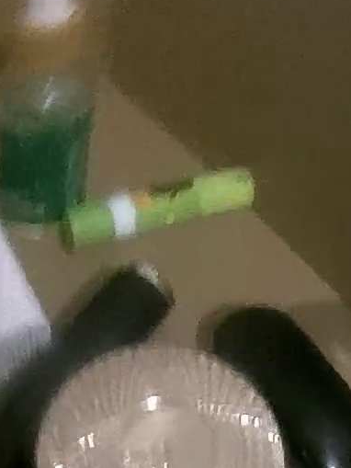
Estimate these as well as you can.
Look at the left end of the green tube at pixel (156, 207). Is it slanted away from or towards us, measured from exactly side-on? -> Towards us.
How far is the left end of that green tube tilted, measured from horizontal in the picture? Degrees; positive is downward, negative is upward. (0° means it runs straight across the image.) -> 15
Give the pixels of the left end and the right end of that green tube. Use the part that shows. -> (59, 235) and (254, 184)
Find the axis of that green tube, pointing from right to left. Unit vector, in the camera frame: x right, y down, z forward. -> [-0.91, 0.23, -0.35]
